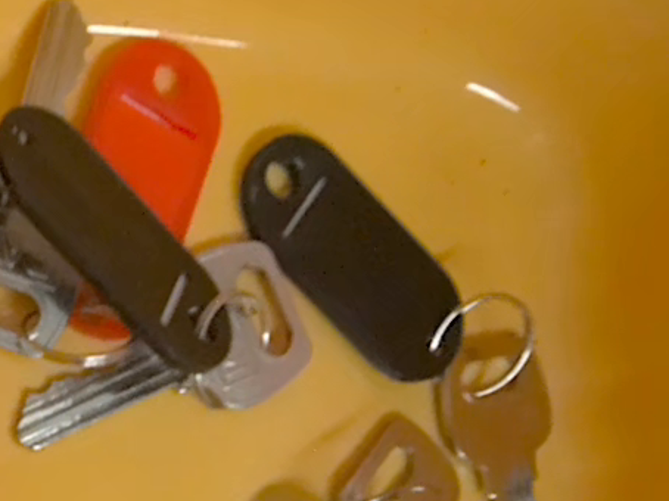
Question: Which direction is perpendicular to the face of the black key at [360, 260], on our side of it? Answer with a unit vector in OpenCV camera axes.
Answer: (0.54, -0.20, -0.82)

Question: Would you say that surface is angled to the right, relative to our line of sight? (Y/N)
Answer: Y

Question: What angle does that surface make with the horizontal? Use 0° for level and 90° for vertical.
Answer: 6°

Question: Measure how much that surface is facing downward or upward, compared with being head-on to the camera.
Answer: up by 13°

